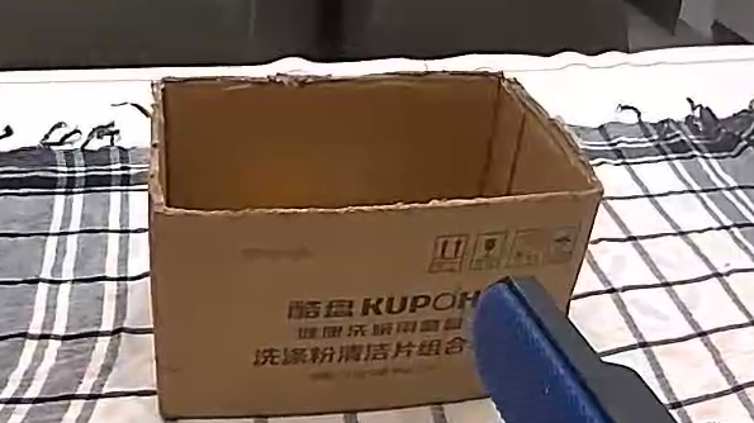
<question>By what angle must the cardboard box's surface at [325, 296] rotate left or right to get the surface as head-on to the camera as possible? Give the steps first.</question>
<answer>Normal (right, down, forward): x=0.20, y=0.58, z=-0.79
Result: turn it 11° left</answer>
